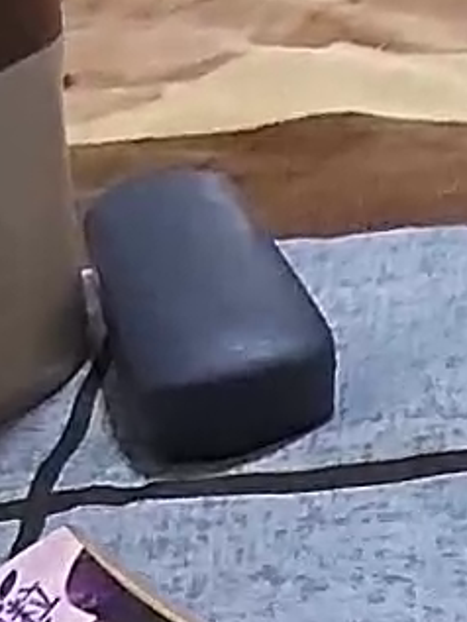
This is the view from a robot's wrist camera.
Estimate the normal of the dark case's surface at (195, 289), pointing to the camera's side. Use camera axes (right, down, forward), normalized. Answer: (-0.14, -0.88, -0.46)
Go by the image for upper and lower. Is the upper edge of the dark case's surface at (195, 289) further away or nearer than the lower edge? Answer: further away
